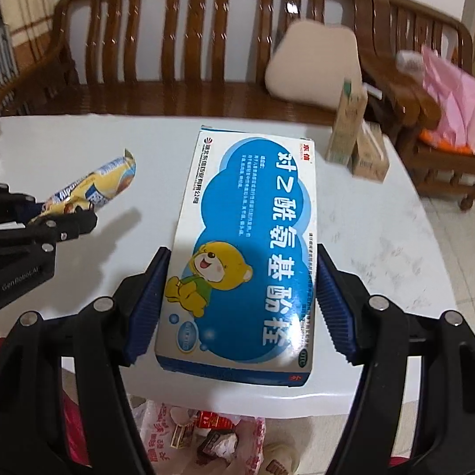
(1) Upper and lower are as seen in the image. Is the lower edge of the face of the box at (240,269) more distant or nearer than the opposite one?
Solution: Nearer.
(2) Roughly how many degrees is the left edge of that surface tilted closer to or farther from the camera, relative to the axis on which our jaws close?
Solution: 1° farther from the camera.
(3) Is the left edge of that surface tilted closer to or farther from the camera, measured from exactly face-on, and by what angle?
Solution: 2° farther from the camera.
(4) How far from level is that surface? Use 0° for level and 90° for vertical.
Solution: 15°.
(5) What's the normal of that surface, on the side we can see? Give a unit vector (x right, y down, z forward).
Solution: (-0.04, -0.36, -0.93)
